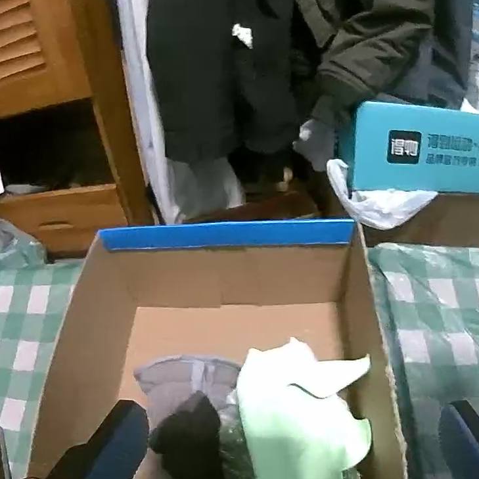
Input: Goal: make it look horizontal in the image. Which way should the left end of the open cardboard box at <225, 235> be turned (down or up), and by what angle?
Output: Turn it up by 3°
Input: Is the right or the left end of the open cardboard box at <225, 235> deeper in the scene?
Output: Left
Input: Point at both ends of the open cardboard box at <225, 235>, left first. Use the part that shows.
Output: <98, 243> and <353, 232>
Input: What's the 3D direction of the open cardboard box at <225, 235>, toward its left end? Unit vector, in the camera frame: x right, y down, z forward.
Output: (-0.99, 0.04, 0.16)
